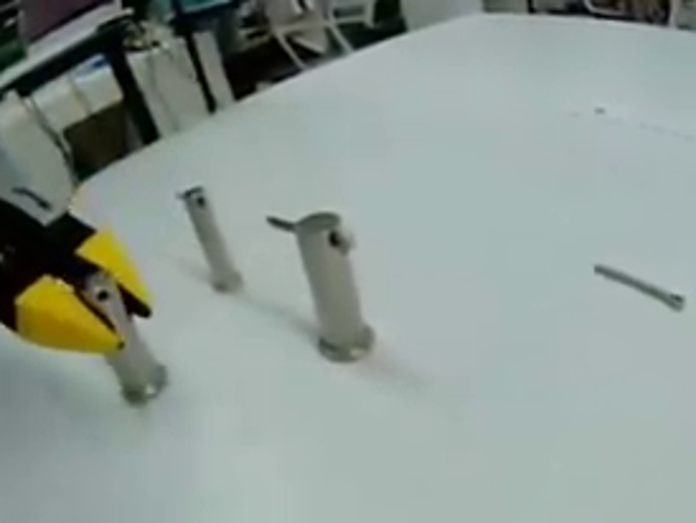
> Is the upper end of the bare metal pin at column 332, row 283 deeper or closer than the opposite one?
closer
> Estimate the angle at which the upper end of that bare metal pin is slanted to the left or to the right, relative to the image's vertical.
to the left by 13°
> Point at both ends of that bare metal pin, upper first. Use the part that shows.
column 314, row 206 and column 349, row 360
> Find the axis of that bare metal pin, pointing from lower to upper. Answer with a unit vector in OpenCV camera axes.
[-0.17, -0.85, -0.50]
